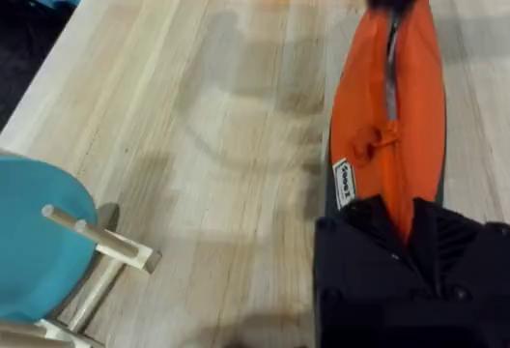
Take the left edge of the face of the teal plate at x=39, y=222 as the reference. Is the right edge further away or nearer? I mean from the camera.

Further away

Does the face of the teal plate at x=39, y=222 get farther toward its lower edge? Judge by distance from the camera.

Yes

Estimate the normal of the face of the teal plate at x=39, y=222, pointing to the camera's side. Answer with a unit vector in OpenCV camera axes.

(0.78, 0.29, -0.56)

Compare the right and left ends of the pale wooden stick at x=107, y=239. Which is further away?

Right

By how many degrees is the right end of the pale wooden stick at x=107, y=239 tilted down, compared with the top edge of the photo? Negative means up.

26

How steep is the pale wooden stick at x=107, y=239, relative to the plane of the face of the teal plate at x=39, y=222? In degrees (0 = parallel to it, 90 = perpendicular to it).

9 deg

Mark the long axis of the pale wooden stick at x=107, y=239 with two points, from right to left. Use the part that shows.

x=137, y=254 and x=75, y=223

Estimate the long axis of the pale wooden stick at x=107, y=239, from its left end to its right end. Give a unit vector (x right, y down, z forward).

(0.23, 0.46, 0.86)

